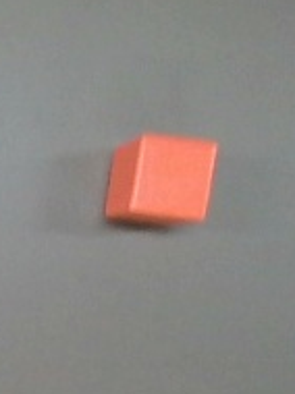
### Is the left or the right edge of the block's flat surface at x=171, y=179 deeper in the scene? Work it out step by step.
Normal (right, down, forward): [0.37, -0.05, -0.93]
Result: the right edge

